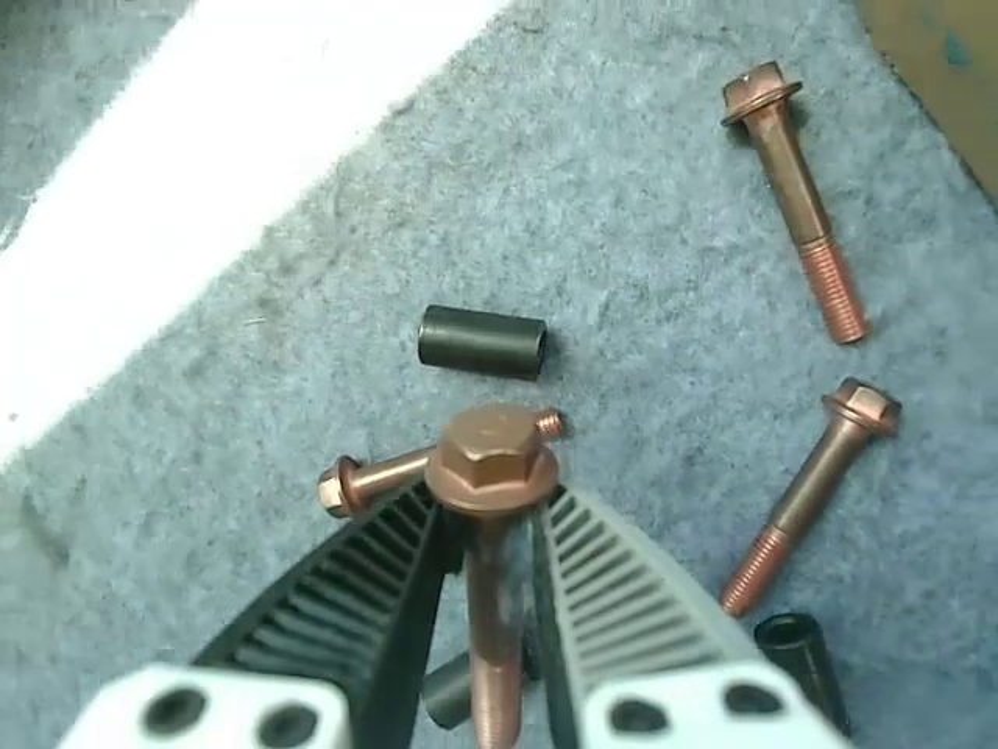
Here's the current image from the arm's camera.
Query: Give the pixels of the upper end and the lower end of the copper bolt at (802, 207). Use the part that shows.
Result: (749, 70) and (855, 340)
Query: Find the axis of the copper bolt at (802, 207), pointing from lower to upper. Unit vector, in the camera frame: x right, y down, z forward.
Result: (-0.43, -0.89, -0.16)
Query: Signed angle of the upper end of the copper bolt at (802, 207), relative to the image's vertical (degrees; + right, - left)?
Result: -21
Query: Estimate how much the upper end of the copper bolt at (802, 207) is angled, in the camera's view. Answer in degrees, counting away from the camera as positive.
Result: -7
